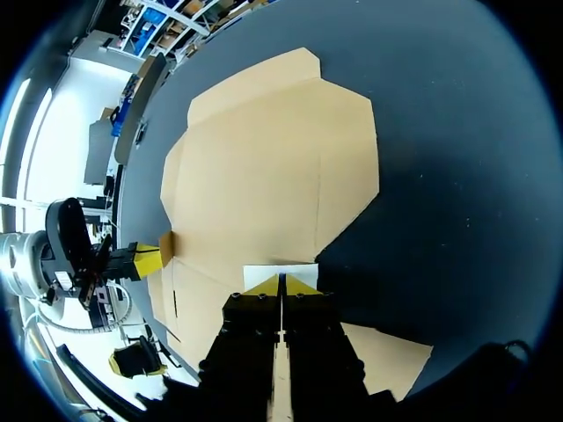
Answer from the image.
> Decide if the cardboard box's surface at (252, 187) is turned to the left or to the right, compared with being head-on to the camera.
Left
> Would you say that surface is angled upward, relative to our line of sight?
Yep
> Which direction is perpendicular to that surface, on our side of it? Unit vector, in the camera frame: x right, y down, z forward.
x=-0.53, y=-0.08, z=-0.84
